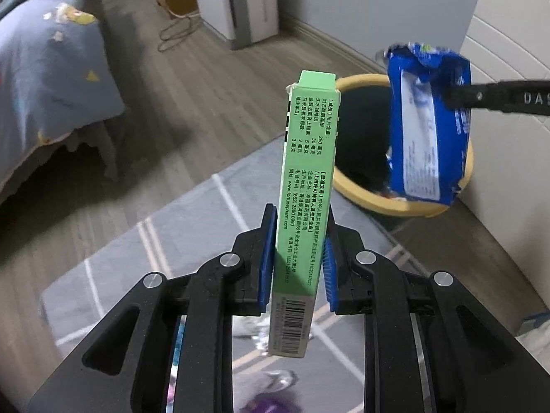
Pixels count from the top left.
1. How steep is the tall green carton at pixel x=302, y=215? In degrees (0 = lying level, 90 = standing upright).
41°.
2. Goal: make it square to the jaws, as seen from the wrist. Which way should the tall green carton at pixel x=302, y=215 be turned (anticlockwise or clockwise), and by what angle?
Turn it anticlockwise by 5°.
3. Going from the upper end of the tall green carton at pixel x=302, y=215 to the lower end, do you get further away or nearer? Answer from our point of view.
Further away.
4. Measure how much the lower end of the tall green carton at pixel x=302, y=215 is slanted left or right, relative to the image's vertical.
Left by 5°.
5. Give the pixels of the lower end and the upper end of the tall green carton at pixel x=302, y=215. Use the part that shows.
x=288, y=357 and x=314, y=71
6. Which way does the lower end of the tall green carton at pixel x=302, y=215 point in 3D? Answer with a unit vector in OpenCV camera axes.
(-0.07, 0.95, 0.30)
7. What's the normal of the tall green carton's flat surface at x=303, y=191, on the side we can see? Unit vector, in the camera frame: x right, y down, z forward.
(-0.13, 0.25, -0.96)
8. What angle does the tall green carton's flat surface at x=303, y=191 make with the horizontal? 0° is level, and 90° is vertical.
39°.
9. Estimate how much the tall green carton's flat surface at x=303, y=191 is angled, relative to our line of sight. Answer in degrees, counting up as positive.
-11
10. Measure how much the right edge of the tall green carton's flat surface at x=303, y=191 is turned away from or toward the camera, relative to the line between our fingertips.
Toward by 3°.
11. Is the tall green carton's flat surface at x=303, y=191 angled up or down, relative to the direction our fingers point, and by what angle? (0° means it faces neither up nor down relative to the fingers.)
Up by 14°.
